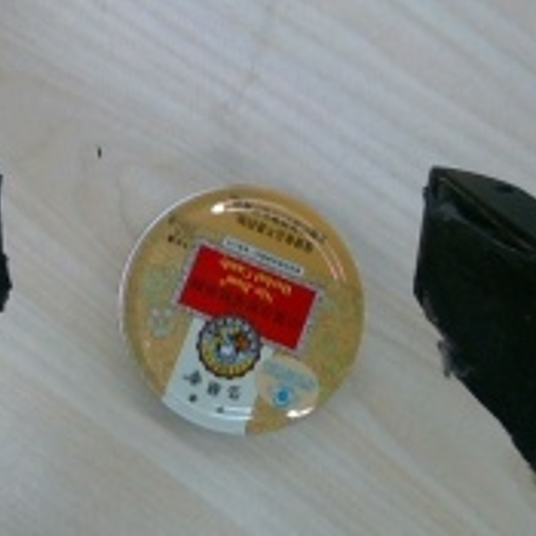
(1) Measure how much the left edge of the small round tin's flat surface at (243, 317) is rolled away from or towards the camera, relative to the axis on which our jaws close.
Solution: towards the camera by 2 deg
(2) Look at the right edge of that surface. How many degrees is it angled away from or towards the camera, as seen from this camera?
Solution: away from the camera by 11 deg
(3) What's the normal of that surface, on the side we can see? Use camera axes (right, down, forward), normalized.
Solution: [0.22, 0.01, -0.98]
